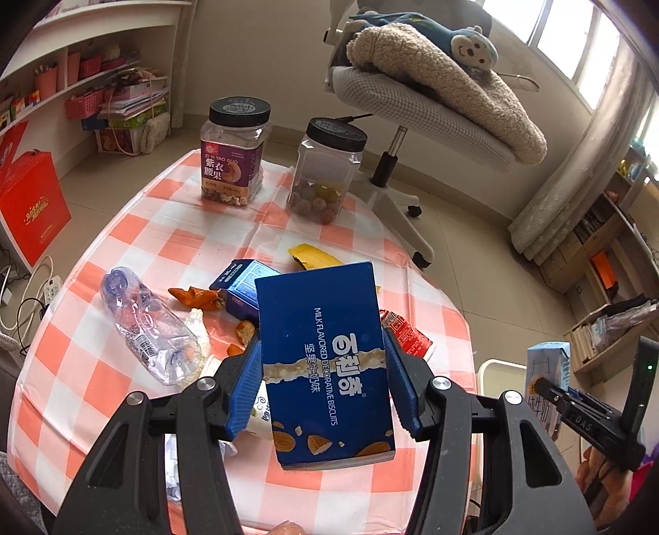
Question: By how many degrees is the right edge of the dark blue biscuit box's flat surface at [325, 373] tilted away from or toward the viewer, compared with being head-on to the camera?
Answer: 1 degree toward the viewer

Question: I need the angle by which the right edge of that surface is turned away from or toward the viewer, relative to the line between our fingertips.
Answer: 3 degrees toward the viewer

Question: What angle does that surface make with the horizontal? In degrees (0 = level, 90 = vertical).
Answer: 24 degrees

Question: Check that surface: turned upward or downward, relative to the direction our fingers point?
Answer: upward

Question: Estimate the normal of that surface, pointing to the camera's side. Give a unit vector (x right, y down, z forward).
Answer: [-0.01, -0.37, -0.93]

